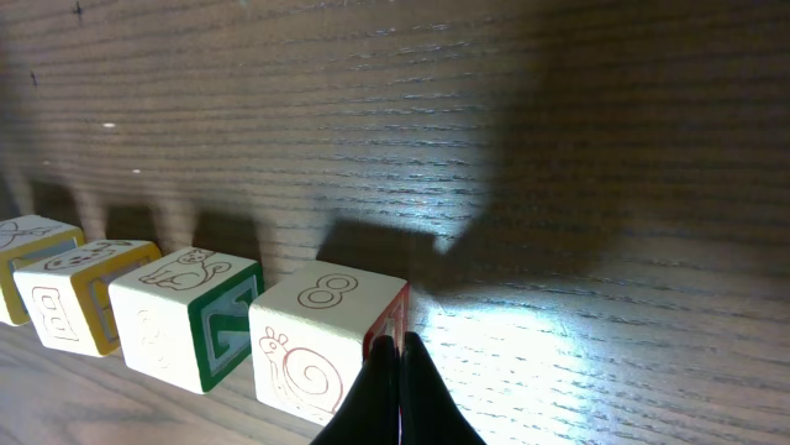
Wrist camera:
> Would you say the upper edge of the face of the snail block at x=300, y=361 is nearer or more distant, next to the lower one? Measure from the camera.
Nearer.
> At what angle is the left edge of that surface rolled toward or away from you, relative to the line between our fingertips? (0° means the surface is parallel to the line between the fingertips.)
23° away from me.
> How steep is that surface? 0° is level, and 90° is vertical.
2°.
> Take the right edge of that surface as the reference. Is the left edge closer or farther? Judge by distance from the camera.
Farther.
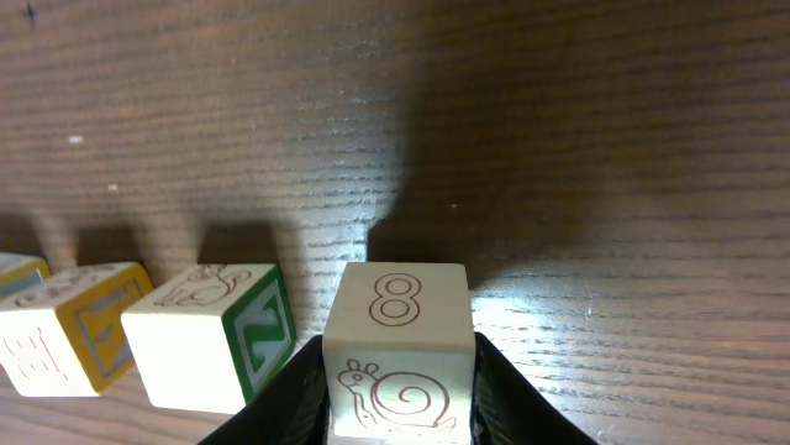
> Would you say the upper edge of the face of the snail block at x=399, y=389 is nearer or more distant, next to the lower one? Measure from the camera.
Nearer.
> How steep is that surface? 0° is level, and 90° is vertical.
9°.
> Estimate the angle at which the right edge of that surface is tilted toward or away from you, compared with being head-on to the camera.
6° toward me.
